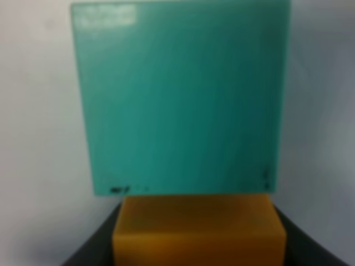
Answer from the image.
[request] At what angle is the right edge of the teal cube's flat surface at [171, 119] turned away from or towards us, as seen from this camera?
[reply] 0 deg
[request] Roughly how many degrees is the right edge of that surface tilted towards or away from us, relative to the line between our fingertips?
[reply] towards by 1 deg
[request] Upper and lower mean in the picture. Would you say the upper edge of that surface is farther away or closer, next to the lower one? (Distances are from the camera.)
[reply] closer
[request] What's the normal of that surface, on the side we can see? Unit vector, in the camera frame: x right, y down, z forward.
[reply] (0.02, 0.32, -0.95)
